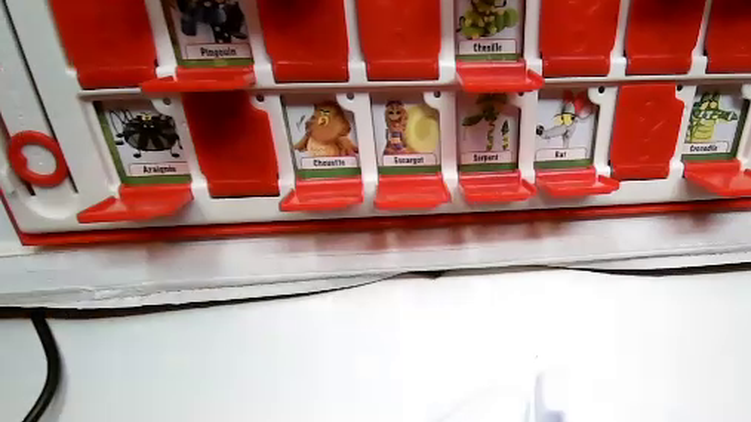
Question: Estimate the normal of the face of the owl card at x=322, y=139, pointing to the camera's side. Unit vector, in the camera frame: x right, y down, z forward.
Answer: (-0.03, 0.37, -0.93)

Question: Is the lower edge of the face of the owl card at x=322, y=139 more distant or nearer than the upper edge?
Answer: more distant

